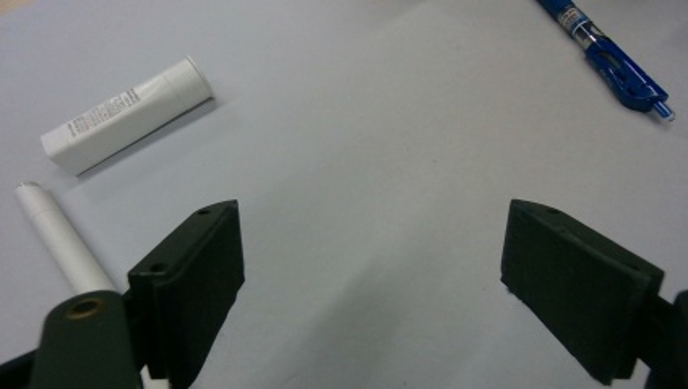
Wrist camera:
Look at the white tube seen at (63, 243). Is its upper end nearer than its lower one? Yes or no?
No

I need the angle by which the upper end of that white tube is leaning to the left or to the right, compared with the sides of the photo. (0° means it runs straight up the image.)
To the left by 35 degrees

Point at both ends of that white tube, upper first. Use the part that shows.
(23, 184) and (100, 297)

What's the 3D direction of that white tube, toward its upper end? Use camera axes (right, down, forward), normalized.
(-0.73, -0.57, 0.38)

